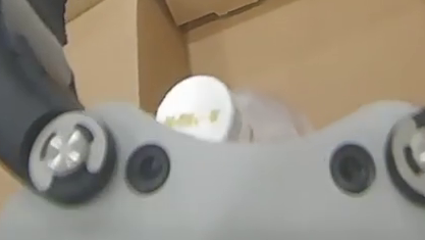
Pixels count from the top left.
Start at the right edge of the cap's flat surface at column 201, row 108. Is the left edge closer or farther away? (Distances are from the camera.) farther away
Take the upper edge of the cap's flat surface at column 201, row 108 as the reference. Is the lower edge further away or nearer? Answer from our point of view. nearer
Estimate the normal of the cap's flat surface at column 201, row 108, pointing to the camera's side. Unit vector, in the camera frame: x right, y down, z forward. (-0.27, -0.33, -0.90)
